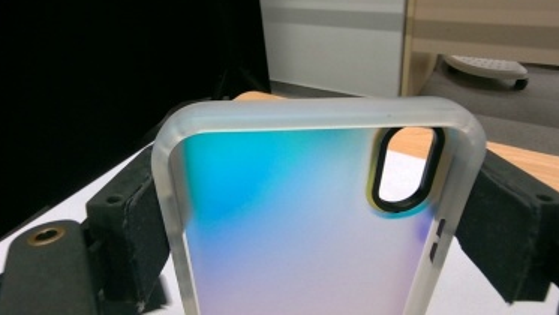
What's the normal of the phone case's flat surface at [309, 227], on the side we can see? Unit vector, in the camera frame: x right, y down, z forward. x=0.06, y=0.48, z=-0.88
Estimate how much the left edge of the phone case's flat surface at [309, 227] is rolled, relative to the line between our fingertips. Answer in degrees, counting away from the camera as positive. -4
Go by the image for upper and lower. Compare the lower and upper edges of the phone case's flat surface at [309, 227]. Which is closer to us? Upper
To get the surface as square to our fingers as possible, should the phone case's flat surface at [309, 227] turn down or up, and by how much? Turn it up by 8 deg
